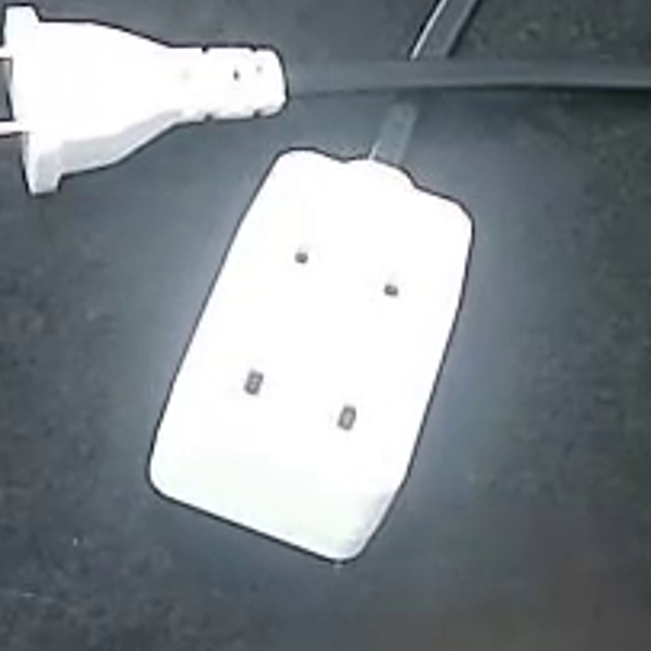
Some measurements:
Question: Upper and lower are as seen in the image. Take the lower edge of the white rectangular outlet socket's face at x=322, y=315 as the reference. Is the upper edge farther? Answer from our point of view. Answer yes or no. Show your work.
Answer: Normal (right, down, forward): [0.23, -0.54, -0.81]
Result: Yes

